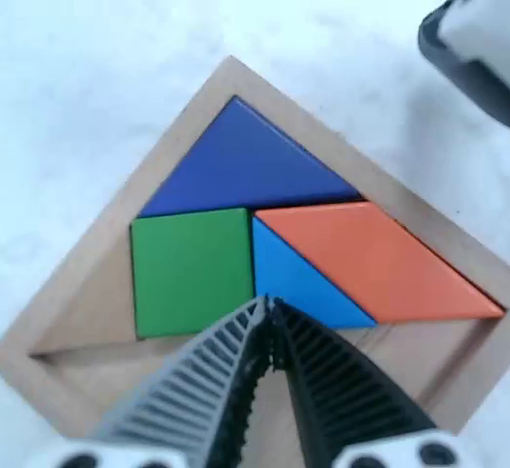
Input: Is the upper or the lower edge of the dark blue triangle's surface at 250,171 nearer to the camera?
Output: lower
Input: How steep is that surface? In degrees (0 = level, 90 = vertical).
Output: 1 degree
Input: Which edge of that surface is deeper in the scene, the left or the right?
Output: left
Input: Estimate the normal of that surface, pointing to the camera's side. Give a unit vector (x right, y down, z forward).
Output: x=-0.20, y=-0.10, z=-0.98
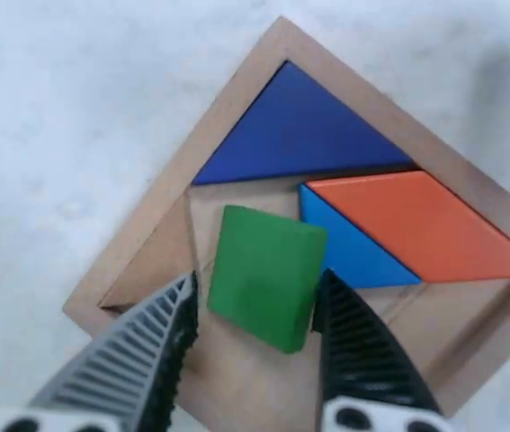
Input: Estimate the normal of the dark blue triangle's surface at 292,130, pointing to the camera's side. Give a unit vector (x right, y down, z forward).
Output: x=-0.05, y=0.09, z=-0.99
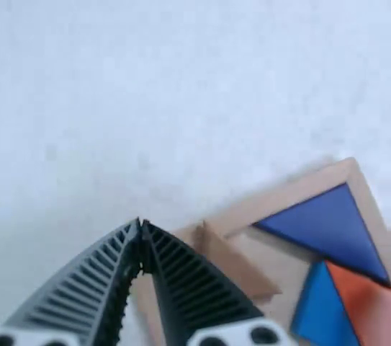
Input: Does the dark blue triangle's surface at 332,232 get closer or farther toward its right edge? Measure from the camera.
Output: farther
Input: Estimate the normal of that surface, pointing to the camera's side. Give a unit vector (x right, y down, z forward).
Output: x=0.13, y=-0.16, z=-0.98
